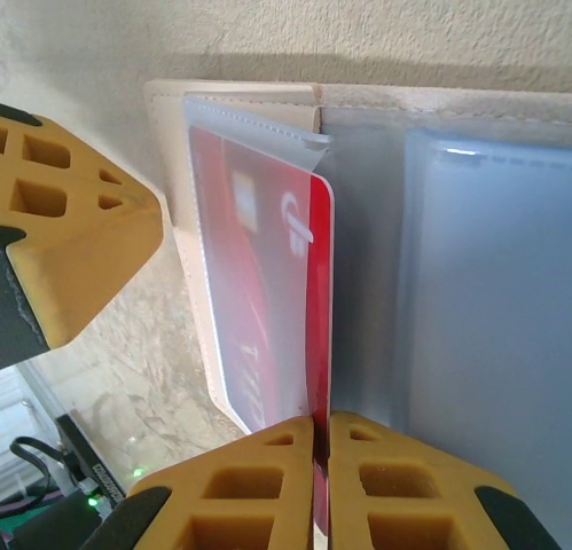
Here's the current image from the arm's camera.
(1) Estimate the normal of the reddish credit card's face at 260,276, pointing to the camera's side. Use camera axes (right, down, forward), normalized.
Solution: x=-0.85, y=0.26, z=-0.46
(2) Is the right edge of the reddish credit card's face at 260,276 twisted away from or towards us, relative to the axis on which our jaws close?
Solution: Towards
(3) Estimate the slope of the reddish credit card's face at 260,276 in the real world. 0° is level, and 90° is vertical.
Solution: 11 degrees
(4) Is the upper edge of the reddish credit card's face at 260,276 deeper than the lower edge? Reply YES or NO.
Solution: NO
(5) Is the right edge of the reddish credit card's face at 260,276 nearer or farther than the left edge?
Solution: Nearer
